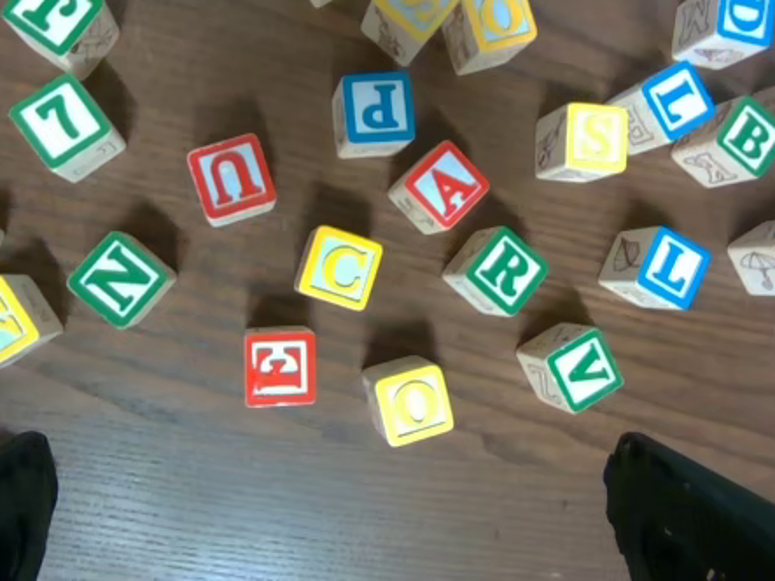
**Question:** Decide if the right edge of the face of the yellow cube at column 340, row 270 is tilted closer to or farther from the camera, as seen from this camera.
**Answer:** farther from the camera

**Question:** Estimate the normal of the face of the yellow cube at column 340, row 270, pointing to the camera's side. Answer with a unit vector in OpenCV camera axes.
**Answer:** x=0.25, y=0.03, z=-0.97

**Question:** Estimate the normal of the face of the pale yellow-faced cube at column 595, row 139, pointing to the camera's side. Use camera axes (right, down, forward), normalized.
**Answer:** x=0.23, y=0.03, z=-0.97

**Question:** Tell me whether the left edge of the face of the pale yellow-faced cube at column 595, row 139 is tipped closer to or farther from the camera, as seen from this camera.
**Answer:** closer to the camera

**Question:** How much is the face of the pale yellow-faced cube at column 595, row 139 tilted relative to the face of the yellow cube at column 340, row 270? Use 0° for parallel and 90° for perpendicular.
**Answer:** 1°

